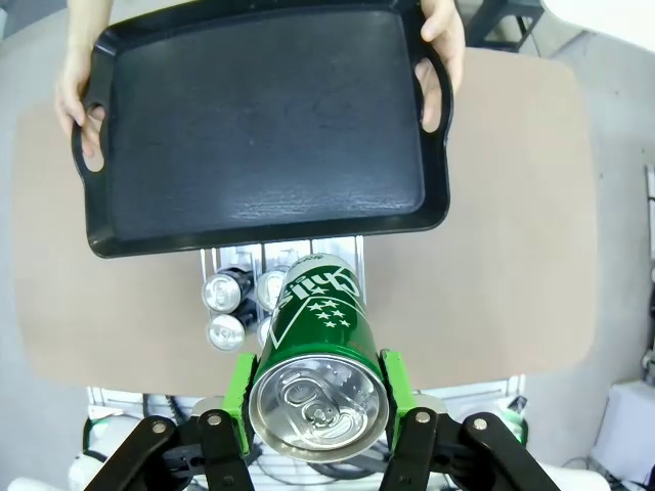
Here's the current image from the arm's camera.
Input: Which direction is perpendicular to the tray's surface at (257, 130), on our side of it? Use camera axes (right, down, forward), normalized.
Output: [0.01, 0.03, -1.00]
